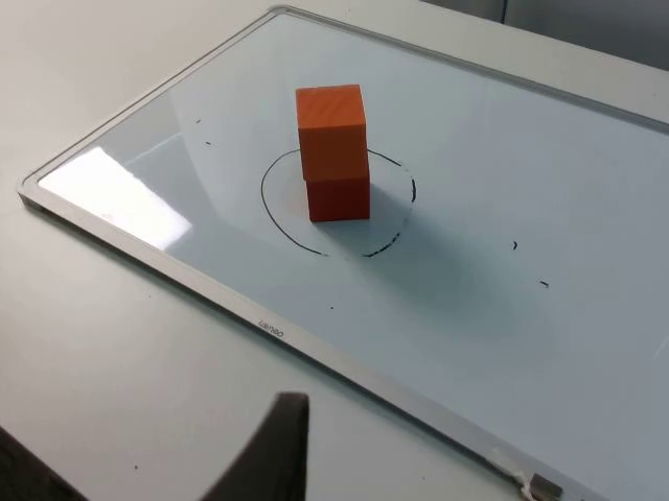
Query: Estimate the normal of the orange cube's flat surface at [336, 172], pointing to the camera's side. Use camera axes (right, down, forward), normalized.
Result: x=0.04, y=0.76, z=-0.65
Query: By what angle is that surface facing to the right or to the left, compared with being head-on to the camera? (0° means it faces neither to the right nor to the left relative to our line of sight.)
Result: 4 degrees right
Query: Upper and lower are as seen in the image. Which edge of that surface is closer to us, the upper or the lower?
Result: upper
